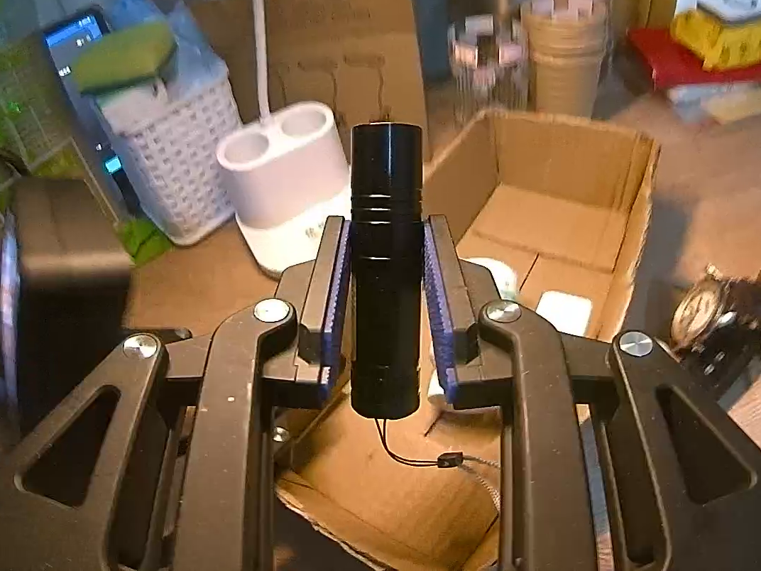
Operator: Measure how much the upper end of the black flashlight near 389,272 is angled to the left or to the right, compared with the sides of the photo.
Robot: 0°.
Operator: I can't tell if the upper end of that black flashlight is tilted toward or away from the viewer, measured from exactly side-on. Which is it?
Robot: Toward the viewer.
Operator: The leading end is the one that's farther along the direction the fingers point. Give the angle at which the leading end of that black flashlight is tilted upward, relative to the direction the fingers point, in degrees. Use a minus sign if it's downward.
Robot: 62
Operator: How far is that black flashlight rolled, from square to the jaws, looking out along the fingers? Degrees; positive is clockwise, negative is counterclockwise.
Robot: 0
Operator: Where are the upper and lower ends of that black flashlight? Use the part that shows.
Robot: 389,122 and 388,420
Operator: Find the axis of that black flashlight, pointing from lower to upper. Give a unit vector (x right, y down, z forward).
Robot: (0.00, -0.99, -0.16)
